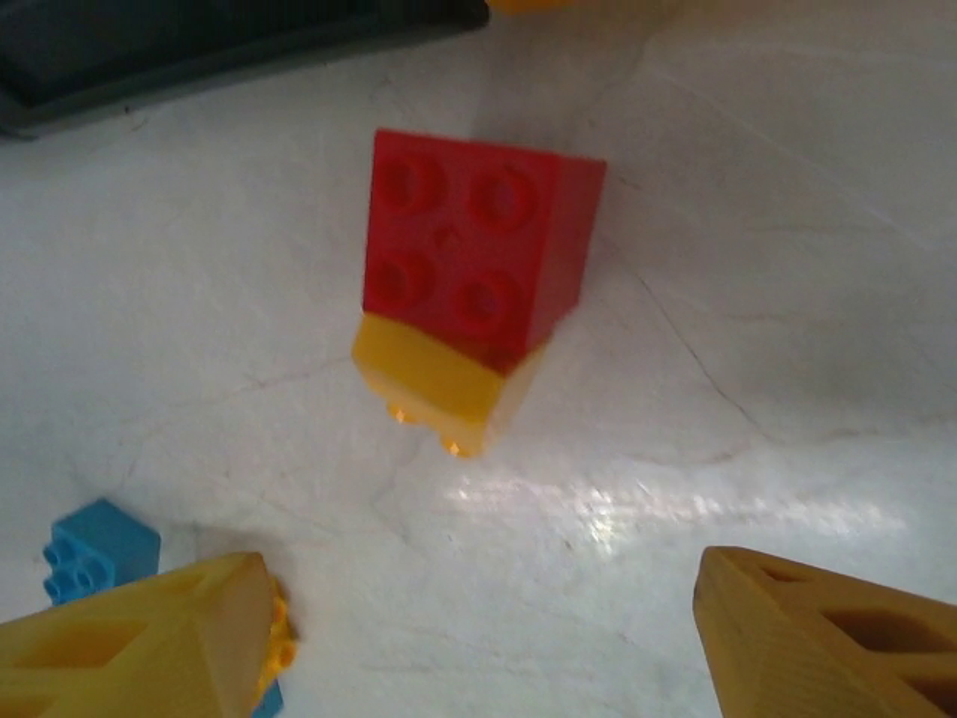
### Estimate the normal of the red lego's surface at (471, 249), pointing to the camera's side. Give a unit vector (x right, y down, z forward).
[-0.36, 0.30, -0.88]

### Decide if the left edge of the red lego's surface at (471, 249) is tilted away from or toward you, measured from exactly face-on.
away from me

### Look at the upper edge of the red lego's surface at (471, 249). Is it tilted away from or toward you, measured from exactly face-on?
toward me

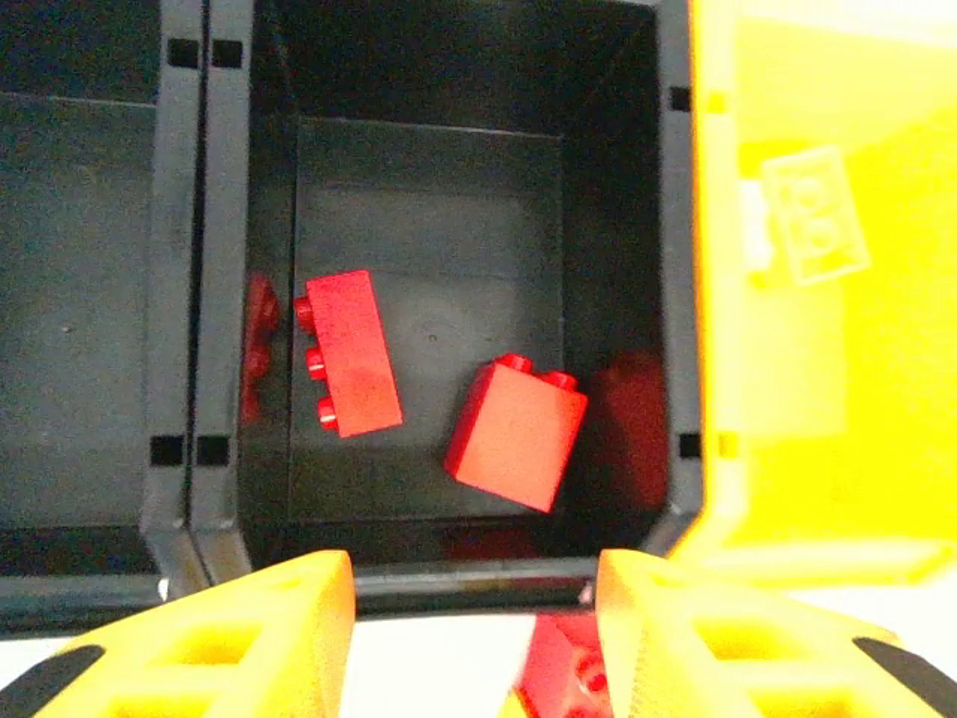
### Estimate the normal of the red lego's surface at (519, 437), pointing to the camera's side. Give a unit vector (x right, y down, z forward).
[0.15, -0.07, -0.99]

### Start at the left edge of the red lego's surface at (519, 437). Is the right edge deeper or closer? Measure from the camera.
deeper

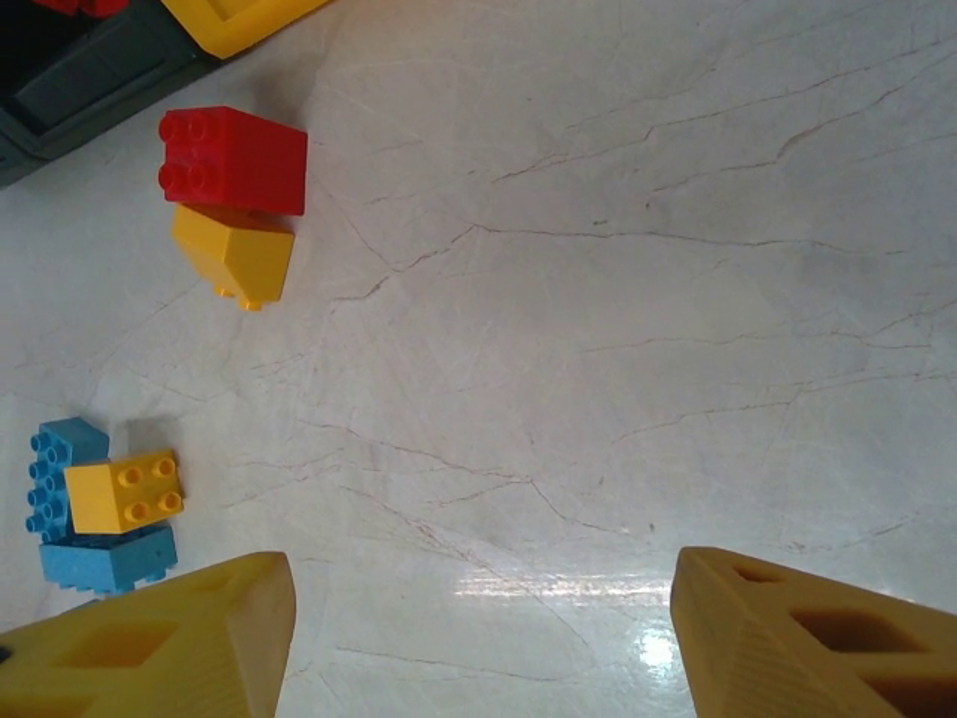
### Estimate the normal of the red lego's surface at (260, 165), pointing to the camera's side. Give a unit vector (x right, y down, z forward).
[0.88, 0.14, -0.45]

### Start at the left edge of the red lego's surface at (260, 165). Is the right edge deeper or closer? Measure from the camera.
deeper

